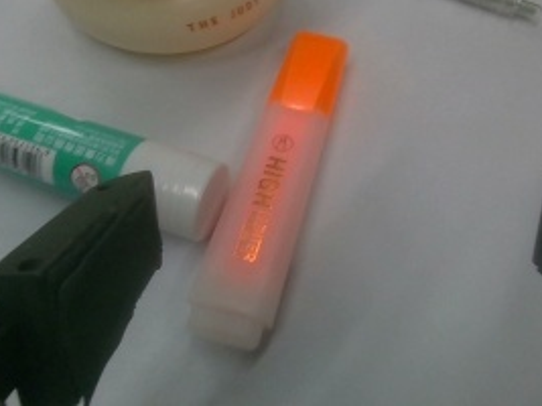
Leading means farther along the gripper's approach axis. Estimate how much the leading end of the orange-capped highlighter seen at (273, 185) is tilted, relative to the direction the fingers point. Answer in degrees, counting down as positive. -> -41
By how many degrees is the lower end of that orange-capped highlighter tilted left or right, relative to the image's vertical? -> left by 19 degrees
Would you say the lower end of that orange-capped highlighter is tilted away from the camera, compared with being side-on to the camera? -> no
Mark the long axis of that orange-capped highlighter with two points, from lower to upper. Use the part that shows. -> (220, 342) and (324, 34)
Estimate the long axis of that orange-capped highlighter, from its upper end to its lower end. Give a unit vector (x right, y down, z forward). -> x=-0.29, y=0.87, z=-0.40
